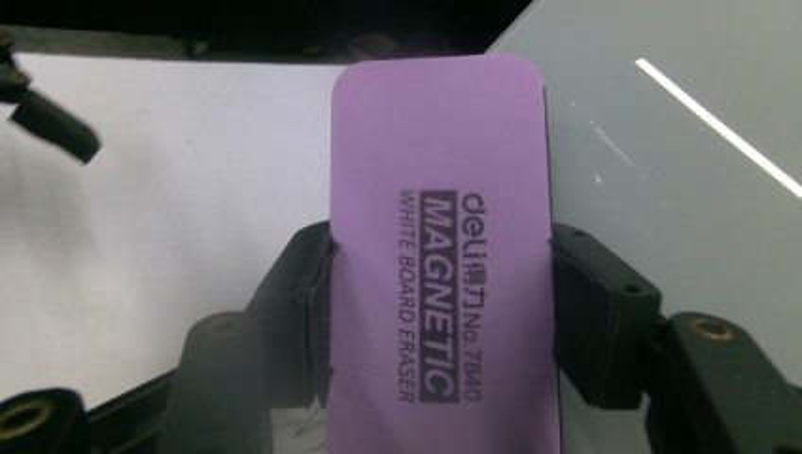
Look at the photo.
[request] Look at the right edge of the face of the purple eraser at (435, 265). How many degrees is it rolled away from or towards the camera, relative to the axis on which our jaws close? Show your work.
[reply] Normal (right, down, forward): [-0.10, -0.08, -0.99]
Line between the fingertips: [1.00, 0.01, 0.01]
Result: towards the camera by 6 degrees
